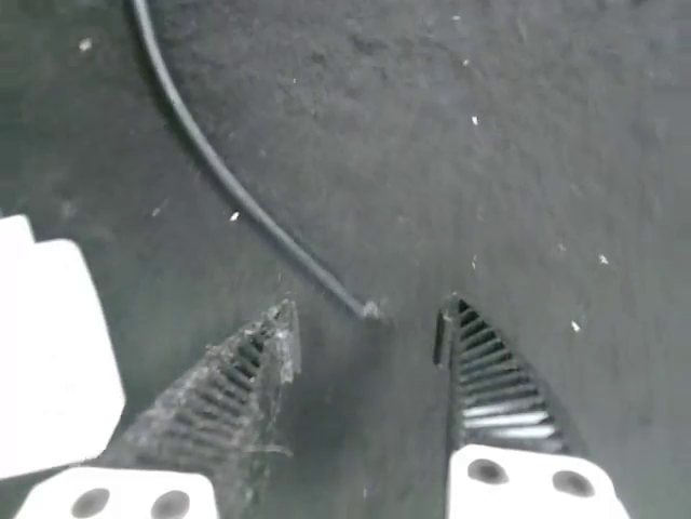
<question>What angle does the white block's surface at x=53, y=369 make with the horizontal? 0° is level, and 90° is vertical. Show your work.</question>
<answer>Normal (right, down, forward): [0.24, 0.27, -0.93]
Up: [0.23, 0.27, -0.94]
Result: 1°</answer>
